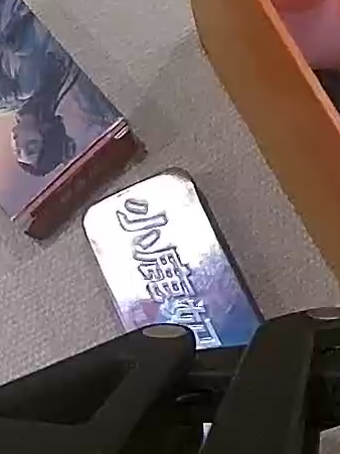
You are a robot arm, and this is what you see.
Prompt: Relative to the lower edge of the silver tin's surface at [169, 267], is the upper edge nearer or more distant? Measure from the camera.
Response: More distant.

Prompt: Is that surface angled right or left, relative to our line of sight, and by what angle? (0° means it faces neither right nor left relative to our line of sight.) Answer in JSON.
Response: {"direction": "left", "degrees": 8}

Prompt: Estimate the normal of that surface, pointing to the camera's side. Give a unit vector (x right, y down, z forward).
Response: x=-0.14, y=-0.24, z=-0.96

